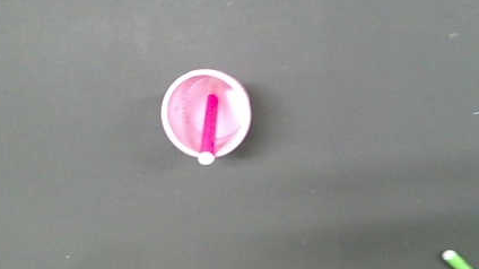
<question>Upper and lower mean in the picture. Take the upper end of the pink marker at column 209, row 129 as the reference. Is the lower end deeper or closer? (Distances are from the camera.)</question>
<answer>closer</answer>
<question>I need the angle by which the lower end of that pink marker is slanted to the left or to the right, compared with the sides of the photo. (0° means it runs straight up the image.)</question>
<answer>to the left by 6°</answer>
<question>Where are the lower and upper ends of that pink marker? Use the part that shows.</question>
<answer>column 205, row 164 and column 213, row 94</answer>
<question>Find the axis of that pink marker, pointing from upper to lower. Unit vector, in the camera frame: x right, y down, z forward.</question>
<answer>x=-0.04, y=0.71, z=-0.70</answer>
